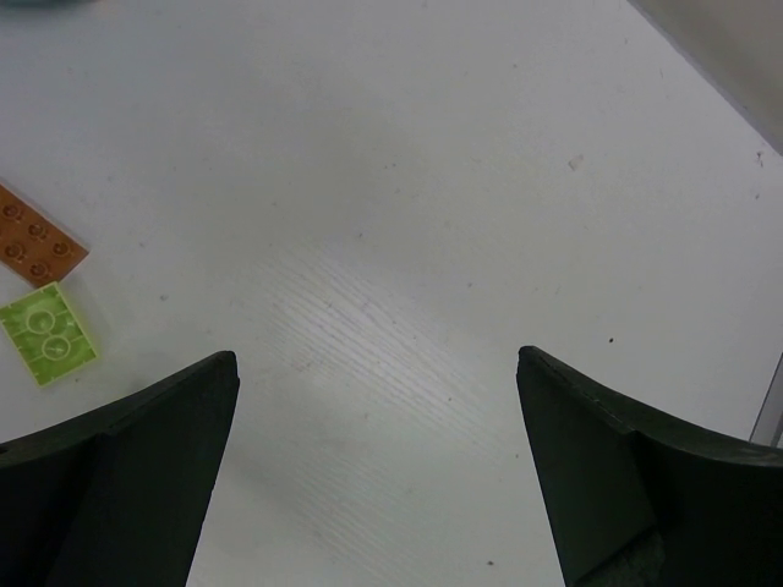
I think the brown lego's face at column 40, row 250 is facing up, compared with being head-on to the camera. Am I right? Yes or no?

yes

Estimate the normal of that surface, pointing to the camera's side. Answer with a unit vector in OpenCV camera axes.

x=0.29, y=-0.12, z=-0.95

